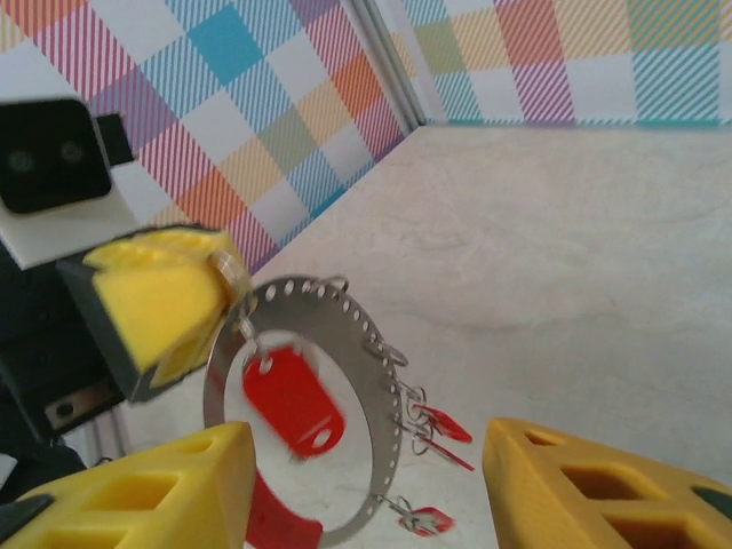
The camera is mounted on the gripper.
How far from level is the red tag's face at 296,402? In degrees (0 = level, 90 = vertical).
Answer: 77°
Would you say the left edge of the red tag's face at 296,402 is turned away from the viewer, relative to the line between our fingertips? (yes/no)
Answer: No
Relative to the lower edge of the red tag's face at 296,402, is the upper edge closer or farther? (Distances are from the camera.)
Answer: Closer
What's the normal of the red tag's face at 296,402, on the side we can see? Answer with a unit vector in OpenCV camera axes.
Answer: x=0.40, y=0.15, z=-0.90
